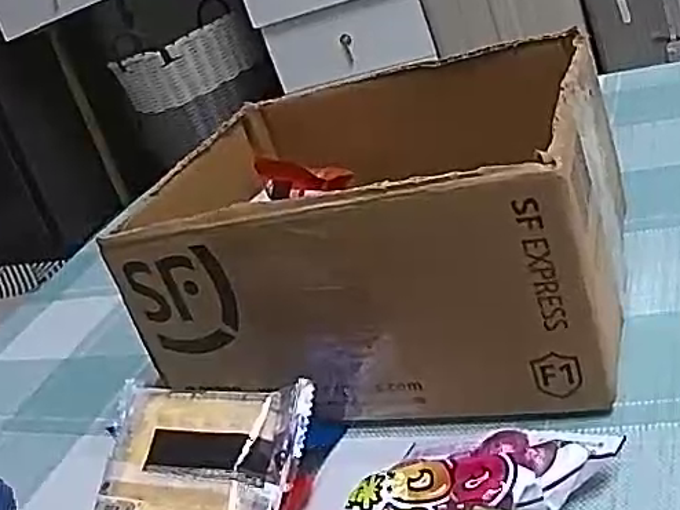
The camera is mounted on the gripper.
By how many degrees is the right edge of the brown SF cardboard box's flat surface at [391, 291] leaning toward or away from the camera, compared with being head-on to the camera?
Toward the camera by 20 deg.
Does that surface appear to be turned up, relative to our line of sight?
No.
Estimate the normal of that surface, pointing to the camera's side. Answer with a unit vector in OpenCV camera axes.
(-0.34, 0.51, -0.79)
